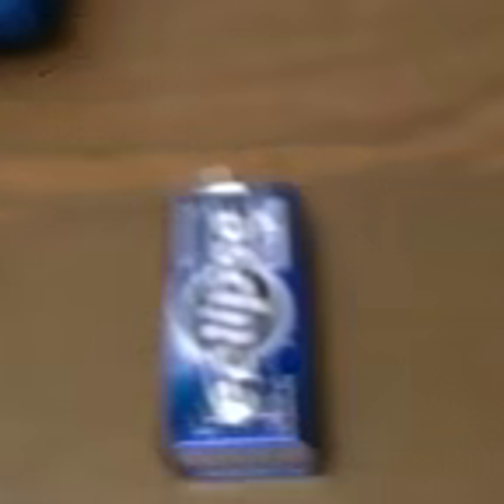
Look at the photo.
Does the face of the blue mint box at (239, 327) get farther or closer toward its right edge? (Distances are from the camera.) closer
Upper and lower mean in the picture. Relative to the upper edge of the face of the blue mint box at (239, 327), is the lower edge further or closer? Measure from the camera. closer
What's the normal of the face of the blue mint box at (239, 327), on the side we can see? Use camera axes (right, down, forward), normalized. [-0.15, -0.51, -0.85]
